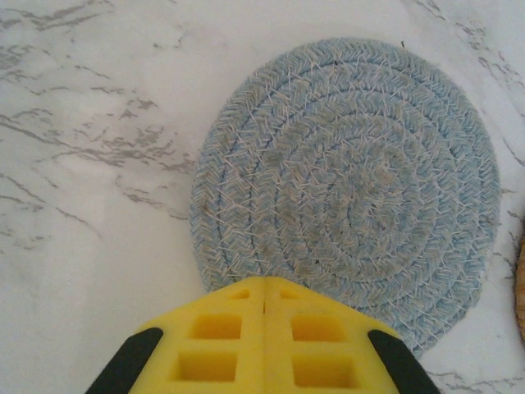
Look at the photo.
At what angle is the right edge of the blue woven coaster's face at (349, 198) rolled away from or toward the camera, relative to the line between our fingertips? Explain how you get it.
Normal (right, down, forward): [0.21, 0.02, -0.98]
Line between the fingertips: [1.00, 0.01, -0.01]
Result: 13 degrees away.
